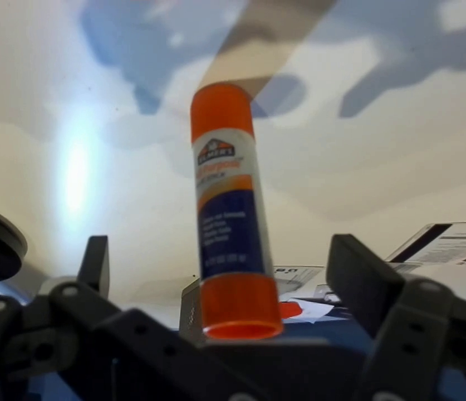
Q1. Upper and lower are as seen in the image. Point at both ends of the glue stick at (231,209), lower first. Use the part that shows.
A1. (245,339) and (217,83)

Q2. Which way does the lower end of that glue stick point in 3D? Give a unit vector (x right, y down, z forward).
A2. x=0.10, y=0.90, z=-0.41

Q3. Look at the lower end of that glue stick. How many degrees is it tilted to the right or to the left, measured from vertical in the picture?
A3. Right by 6 degrees.

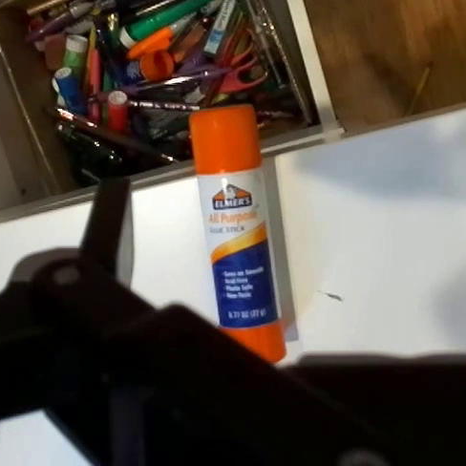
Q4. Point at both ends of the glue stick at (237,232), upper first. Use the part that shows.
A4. (220,107) and (254,364)

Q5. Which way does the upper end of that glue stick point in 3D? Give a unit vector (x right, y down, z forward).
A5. x=-0.13, y=-0.98, z=-0.15

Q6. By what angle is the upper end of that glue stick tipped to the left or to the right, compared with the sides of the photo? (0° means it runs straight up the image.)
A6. Left by 8 degrees.

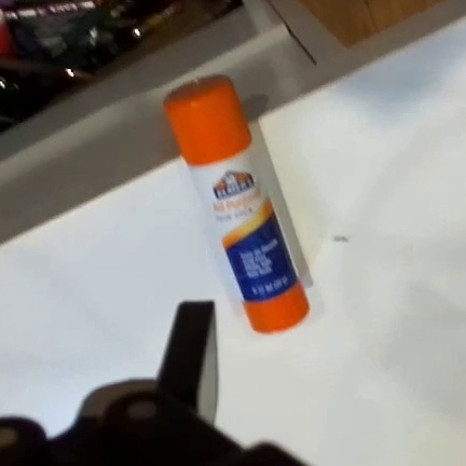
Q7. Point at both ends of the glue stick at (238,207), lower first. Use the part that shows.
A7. (286,329) and (188,83)

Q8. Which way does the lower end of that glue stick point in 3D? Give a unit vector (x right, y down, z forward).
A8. x=0.35, y=0.86, z=0.37

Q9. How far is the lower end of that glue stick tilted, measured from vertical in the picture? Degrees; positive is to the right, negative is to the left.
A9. 22

